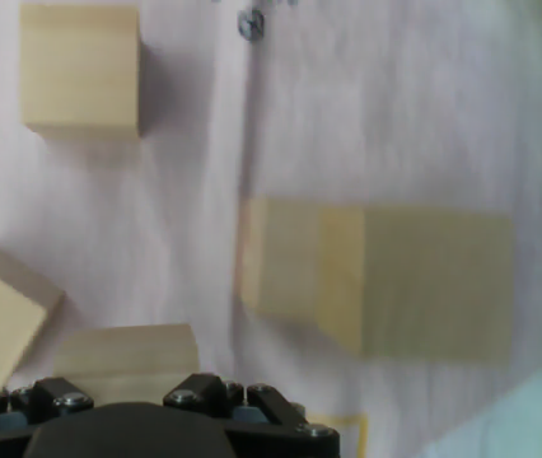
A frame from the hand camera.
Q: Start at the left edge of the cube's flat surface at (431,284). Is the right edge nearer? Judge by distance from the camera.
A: No.
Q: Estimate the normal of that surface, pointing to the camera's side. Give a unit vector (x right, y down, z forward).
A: [0.19, 0.03, -0.98]
